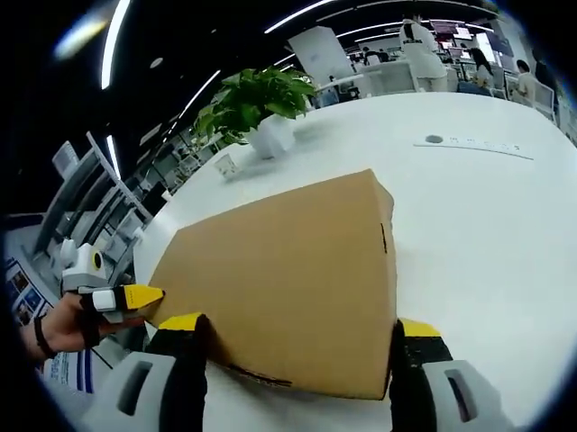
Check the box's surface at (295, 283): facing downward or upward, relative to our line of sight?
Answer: Up.
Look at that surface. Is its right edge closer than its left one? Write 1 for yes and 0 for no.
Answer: 1
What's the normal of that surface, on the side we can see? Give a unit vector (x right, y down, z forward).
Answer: x=-0.47, y=-0.67, z=-0.58
